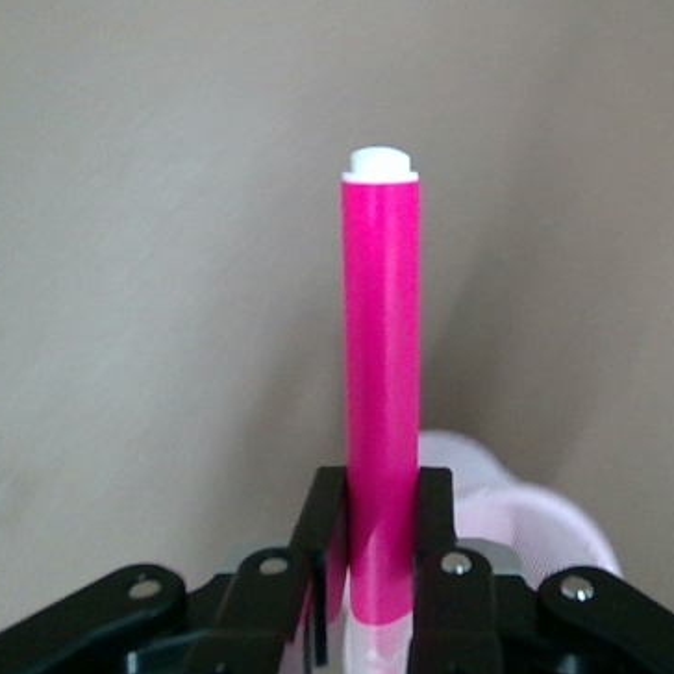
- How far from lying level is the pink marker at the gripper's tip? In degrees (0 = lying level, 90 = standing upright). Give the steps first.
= Ends: upper (381,149); lower (386,626)
Axis, lower to upper (right, down, forward): [-0.03, -0.96, -0.28]
Up: [0.10, 0.10, -0.99]
Result: 10 deg
